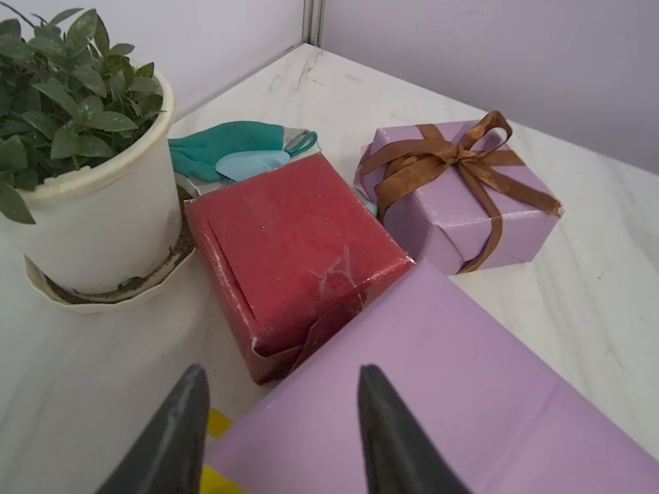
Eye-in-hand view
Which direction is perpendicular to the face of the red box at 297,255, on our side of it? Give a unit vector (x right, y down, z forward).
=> x=0.12, y=-0.59, z=-0.80
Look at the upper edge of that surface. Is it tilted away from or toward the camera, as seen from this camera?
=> Away.
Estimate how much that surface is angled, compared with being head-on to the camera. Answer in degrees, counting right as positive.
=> 3
